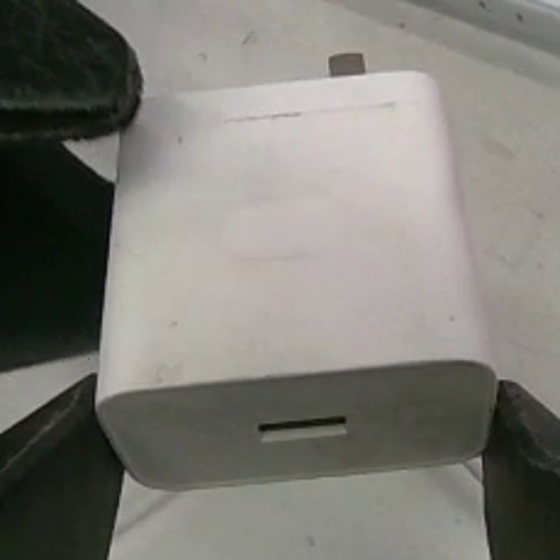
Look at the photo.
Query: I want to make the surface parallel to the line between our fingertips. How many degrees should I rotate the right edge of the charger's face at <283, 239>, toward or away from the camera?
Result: turn it 4° away from the camera
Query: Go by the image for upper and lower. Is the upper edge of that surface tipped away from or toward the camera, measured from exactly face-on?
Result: away
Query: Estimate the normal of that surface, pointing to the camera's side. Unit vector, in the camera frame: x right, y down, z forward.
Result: x=-0.12, y=-0.58, z=-0.81
